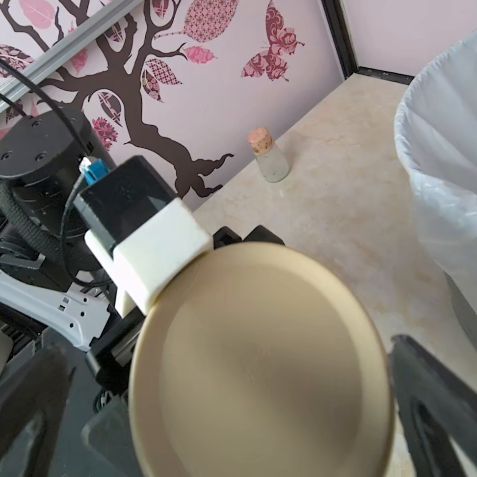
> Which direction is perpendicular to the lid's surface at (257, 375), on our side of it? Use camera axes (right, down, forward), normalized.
x=-0.10, y=-0.45, z=-0.89
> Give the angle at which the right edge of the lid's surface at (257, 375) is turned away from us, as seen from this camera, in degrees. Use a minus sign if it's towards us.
-3
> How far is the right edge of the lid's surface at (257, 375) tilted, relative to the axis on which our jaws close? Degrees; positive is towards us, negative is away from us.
7
